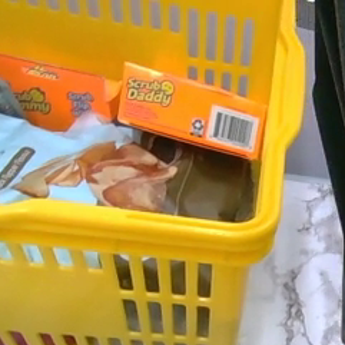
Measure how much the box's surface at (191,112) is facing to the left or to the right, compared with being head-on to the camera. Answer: left by 7 degrees
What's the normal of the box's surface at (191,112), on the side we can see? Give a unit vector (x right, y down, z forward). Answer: [-0.15, 0.01, -0.99]
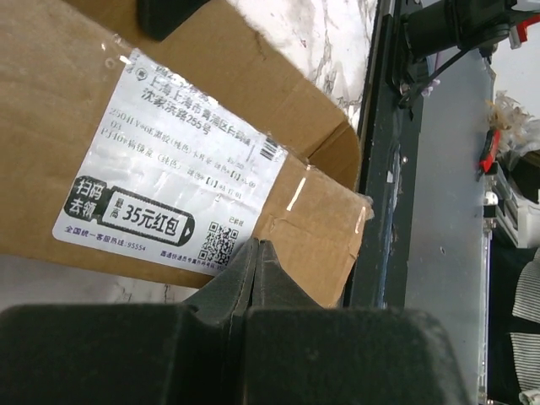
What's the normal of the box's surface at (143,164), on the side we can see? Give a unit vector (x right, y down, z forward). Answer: [0.64, 0.15, -0.75]
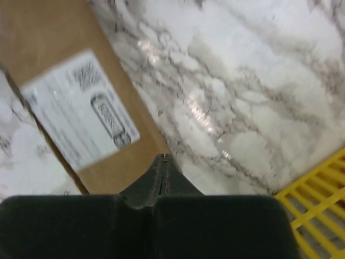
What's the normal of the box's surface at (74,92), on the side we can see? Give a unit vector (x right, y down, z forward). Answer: [0.05, 0.18, -0.98]
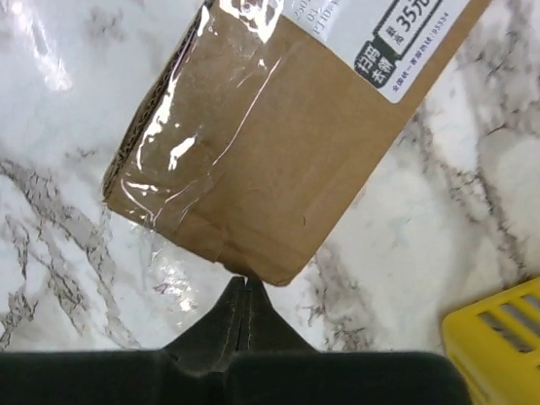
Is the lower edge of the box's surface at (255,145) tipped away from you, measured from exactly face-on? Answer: yes
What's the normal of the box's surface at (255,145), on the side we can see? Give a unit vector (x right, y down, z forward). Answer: [0.12, 0.29, -0.95]
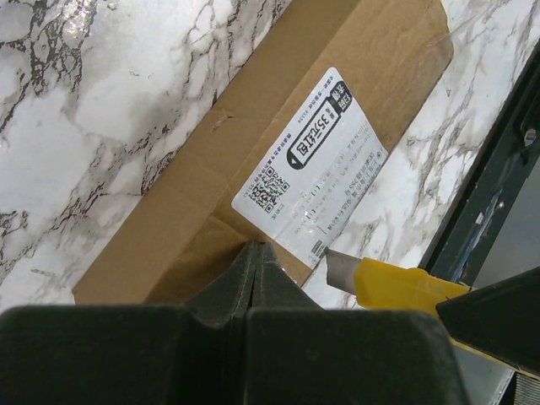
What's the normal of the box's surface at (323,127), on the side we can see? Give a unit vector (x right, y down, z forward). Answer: [0.52, 0.24, -0.82]
